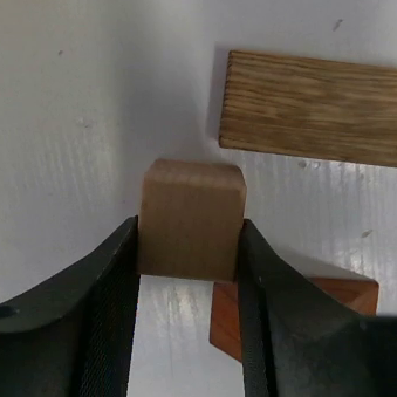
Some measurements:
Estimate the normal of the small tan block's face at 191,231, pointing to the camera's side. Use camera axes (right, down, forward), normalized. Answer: x=-0.01, y=0.19, z=-0.98
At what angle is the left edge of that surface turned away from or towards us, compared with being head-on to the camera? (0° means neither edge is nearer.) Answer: 1° away
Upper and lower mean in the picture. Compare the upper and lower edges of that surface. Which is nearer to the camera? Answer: upper
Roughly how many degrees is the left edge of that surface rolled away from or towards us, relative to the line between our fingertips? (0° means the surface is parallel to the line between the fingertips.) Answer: 1° towards
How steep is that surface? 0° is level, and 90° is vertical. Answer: 4°
